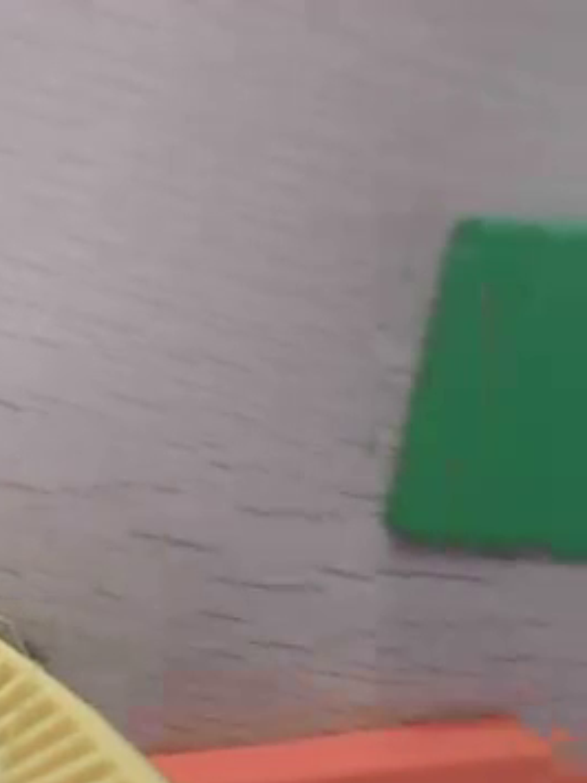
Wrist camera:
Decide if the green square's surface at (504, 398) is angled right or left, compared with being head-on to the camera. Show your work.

Normal (right, down, forward): x=0.28, y=0.23, z=-0.93
Result: right

